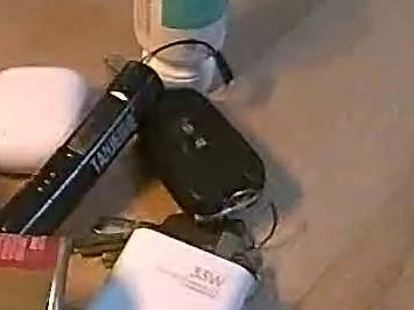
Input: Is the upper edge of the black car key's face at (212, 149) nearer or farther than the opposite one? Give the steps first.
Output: Normal (right, down, forward): (0.10, -0.72, -0.69)
Result: Farther
